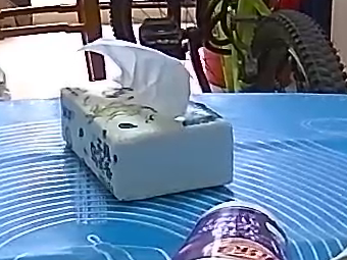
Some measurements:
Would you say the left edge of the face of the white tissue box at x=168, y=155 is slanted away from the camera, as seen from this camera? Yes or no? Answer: No
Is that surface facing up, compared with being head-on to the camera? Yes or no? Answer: No
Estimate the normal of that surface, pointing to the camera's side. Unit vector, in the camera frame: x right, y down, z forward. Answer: x=0.39, y=0.26, z=-0.88
